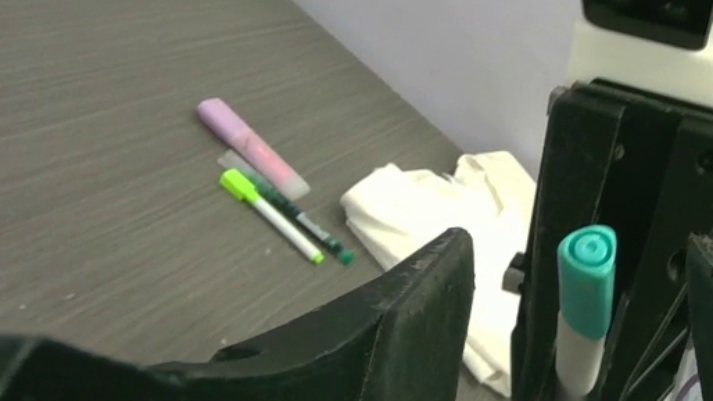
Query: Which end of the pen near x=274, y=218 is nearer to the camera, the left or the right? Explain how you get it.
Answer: Ends: right x=321, y=261; left x=224, y=172
Axis, left to right (right, down, forward): (0.70, 0.69, -0.20)
Result: right
